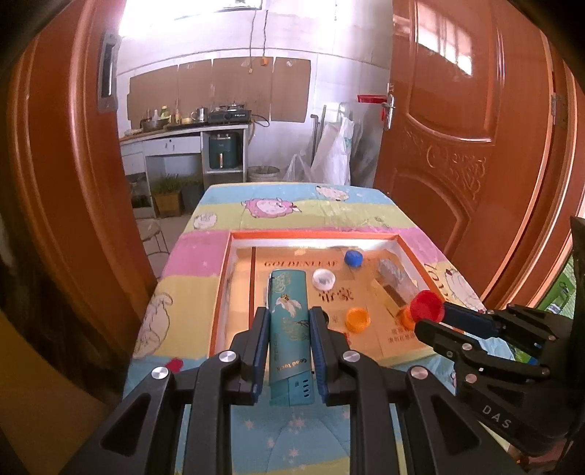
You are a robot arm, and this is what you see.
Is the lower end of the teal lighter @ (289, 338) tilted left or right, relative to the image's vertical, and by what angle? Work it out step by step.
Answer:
Ends: lower (289, 405); upper (289, 269)
Result: 0°.
